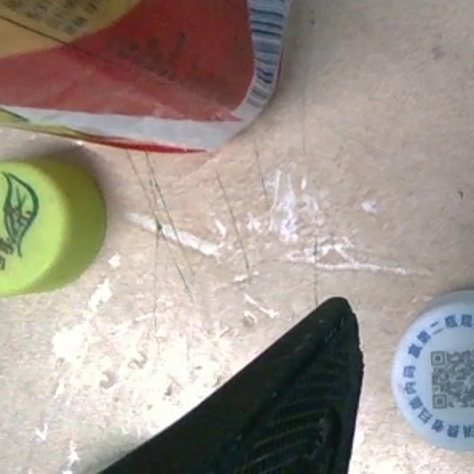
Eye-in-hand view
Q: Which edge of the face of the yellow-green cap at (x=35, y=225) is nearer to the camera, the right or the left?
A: Right.
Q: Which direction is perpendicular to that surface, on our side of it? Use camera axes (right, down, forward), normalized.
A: (-0.38, 0.05, -0.92)
